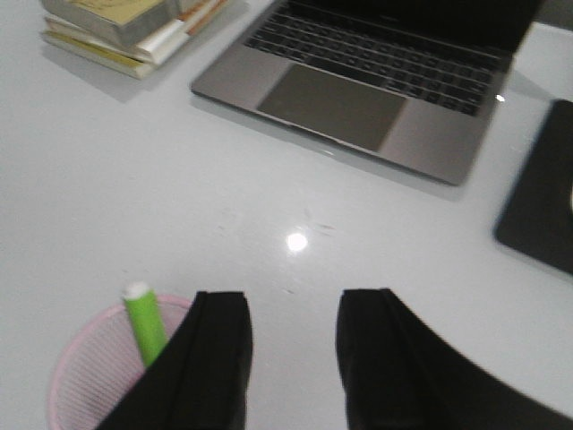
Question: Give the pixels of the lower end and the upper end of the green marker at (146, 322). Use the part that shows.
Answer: (157, 363) and (135, 282)

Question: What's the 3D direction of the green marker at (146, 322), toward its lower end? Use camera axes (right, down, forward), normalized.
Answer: (0.10, 0.90, 0.42)

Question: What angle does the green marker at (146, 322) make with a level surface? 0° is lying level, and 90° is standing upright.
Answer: 57 deg

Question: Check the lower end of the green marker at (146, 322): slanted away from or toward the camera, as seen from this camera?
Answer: away

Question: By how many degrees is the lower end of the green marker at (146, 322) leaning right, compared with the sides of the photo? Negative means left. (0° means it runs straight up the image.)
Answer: 15

